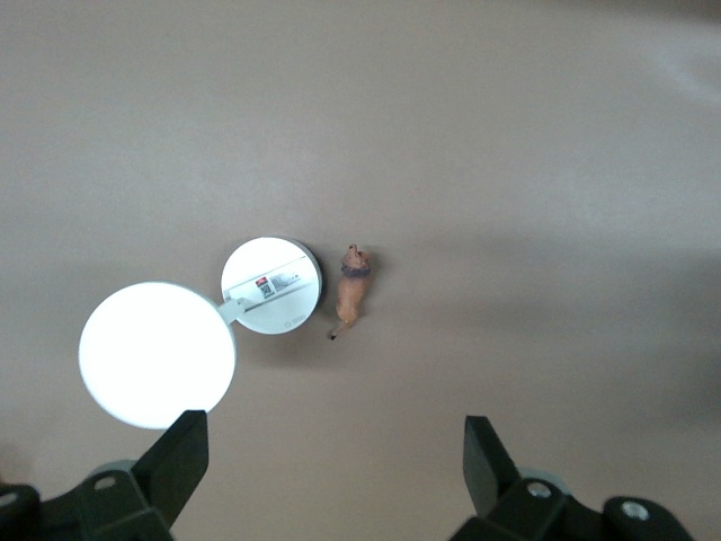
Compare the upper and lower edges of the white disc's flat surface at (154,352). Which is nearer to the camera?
the upper edge
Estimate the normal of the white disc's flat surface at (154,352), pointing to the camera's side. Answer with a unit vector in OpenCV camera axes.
[0.12, 0.09, -0.99]
